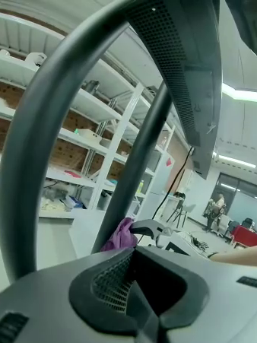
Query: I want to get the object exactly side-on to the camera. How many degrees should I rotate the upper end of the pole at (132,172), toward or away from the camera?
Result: turn it toward the camera by 3 degrees
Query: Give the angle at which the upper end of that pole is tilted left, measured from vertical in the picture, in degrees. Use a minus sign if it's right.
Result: -24
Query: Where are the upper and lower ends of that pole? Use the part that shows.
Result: (172,86) and (97,254)
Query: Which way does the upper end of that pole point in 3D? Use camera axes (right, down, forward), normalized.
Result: (0.41, -0.91, 0.02)
